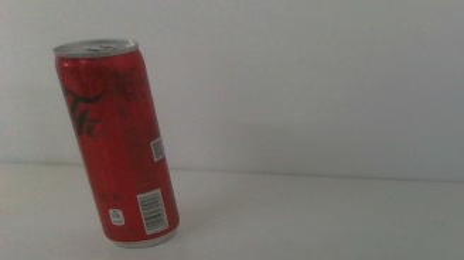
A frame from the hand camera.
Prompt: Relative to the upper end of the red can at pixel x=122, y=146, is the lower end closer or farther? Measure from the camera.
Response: farther

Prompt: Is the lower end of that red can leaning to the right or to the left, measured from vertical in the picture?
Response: to the right

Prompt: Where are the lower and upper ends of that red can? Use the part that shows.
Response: x=150, y=245 and x=93, y=40

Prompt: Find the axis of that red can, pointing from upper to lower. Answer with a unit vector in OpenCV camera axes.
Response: x=0.14, y=0.94, z=0.31

